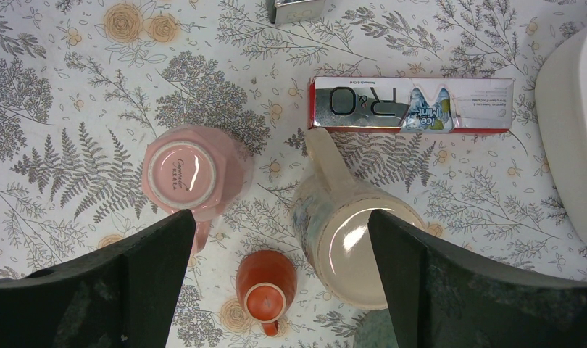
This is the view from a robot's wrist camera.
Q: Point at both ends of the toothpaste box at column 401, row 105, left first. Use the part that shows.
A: column 309, row 104 and column 514, row 107
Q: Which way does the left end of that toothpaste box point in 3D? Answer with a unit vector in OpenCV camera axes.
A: [-1.00, 0.00, -0.06]
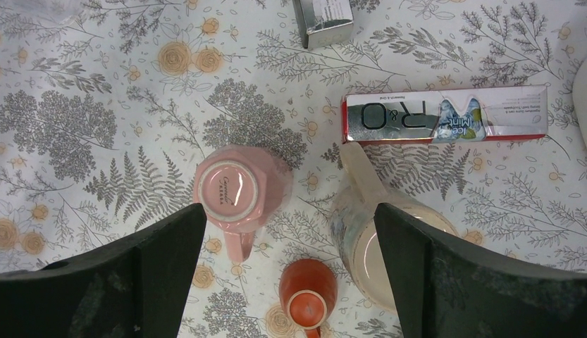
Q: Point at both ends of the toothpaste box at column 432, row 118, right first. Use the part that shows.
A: column 548, row 112 and column 342, row 122
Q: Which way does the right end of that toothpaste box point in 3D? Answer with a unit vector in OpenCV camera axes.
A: [1.00, -0.04, -0.07]
